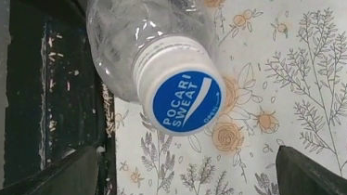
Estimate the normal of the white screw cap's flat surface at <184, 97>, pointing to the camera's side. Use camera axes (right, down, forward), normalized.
x=0.23, y=0.49, z=-0.84
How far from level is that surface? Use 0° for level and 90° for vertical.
56 deg
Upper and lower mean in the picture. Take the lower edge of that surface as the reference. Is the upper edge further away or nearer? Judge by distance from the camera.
Nearer
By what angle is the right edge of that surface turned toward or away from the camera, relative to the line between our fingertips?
16 deg away from the camera
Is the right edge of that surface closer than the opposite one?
No
